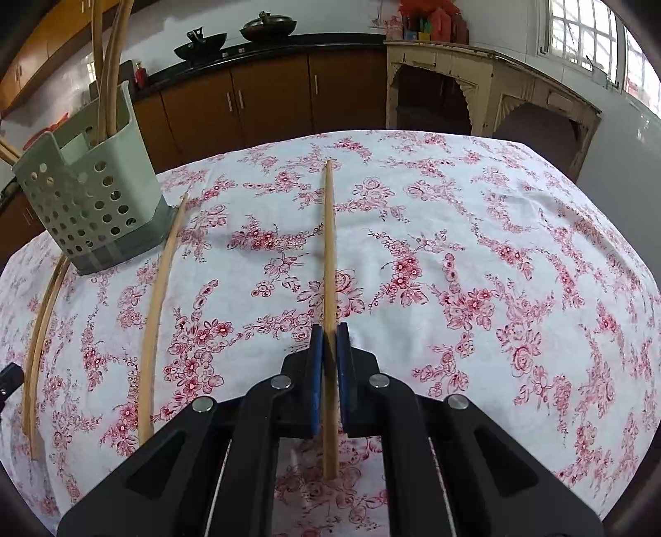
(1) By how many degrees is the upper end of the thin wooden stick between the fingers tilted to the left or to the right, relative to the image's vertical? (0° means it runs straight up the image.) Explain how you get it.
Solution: Ends: upper (329,160); lower (331,479)
Result: 0°
